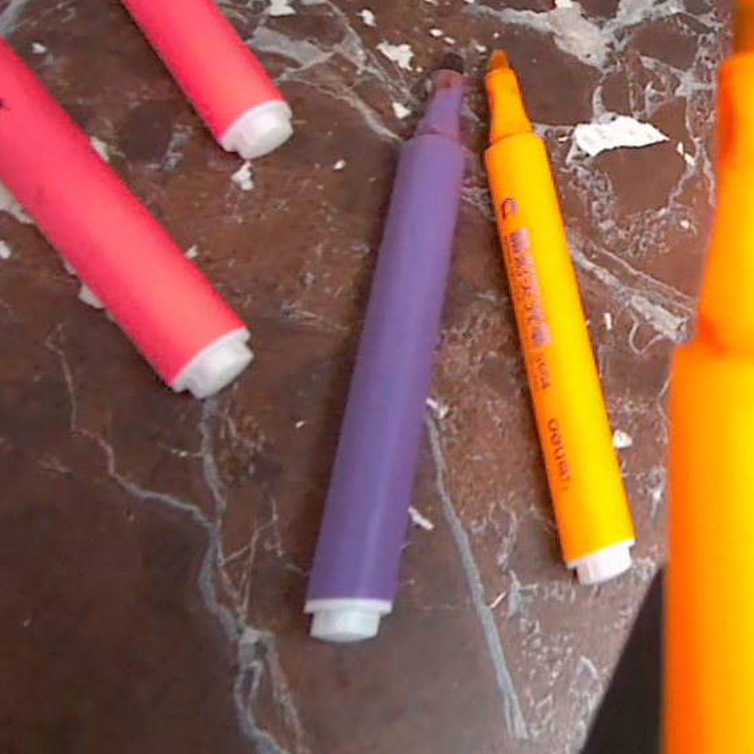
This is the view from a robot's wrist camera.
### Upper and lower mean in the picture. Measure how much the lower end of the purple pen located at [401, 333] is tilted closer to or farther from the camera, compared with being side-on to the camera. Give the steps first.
Ends: lower [343, 640]; upper [451, 70]
Axis, upper to lower (right, down, forward): x=-0.14, y=0.96, z=-0.24
Result: Closer by 17 degrees

